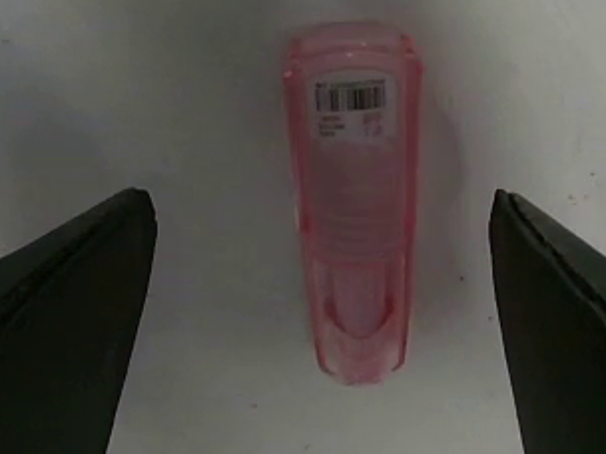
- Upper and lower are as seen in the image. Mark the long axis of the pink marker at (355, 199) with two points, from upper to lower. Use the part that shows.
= (353, 22) and (357, 383)
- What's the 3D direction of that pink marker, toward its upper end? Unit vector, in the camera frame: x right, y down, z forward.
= (-0.04, -0.83, -0.55)
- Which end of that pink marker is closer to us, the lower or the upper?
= The upper end.
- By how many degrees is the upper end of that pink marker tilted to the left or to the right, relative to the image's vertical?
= To the left by 1°.
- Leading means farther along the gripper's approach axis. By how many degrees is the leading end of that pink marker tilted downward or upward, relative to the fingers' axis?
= Upward by 65°.
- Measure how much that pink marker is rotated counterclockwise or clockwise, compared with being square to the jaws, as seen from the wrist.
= Counterclockwise by 1°.
